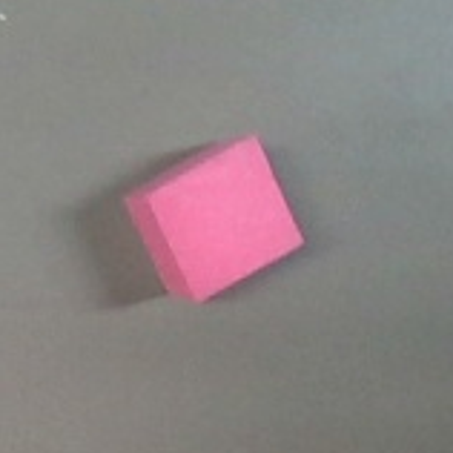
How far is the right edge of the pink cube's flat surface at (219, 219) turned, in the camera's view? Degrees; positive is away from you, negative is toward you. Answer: 13
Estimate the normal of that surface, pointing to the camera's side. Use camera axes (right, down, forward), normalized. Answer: [0.23, 0.03, -0.97]
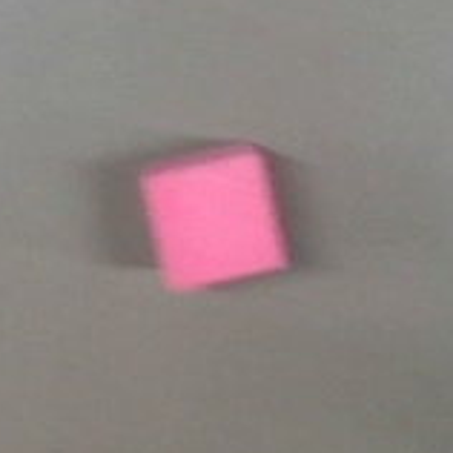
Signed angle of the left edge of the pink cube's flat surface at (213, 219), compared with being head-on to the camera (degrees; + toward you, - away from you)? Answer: -1
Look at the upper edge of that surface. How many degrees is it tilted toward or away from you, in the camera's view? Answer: Toward me by 9°.
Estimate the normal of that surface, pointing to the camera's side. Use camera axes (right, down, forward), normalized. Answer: [0.00, 0.15, -0.99]
